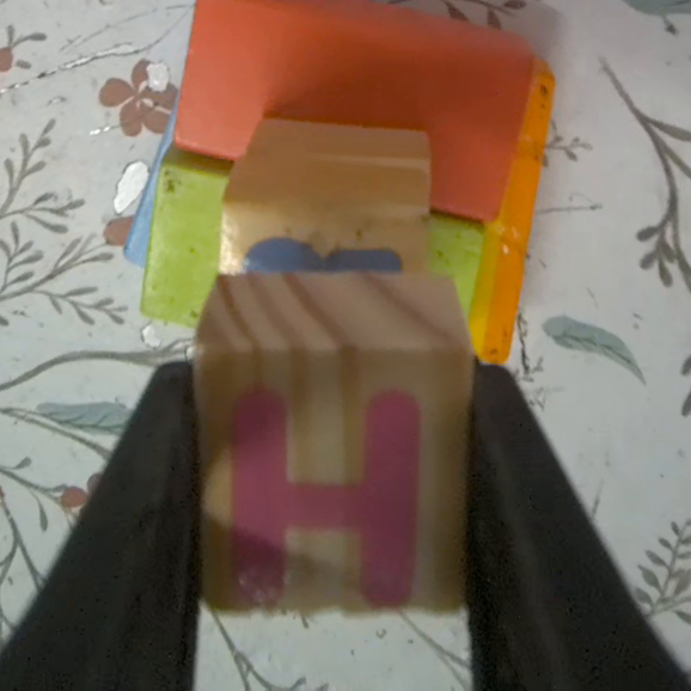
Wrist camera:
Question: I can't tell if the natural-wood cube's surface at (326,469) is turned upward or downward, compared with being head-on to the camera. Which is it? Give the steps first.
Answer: Normal (right, down, forward): (0.00, 0.57, -0.82)
Result: Down.

